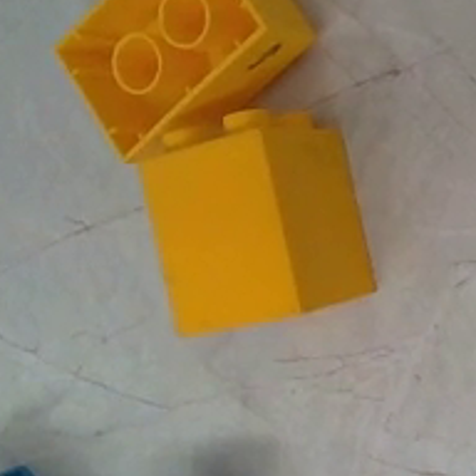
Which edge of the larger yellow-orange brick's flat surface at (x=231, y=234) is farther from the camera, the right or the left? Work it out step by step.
Normal (right, down, forward): x=-0.59, y=0.08, z=-0.80
Result: Left.
